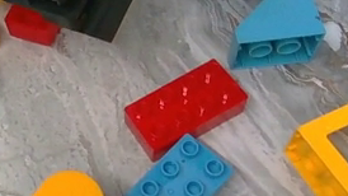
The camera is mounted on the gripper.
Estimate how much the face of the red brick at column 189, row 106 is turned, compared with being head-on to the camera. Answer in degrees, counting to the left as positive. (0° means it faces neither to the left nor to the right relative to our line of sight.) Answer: -5
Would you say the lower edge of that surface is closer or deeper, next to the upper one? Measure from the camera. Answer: Closer
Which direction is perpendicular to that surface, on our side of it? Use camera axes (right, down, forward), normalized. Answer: x=0.06, y=-0.43, z=-0.90
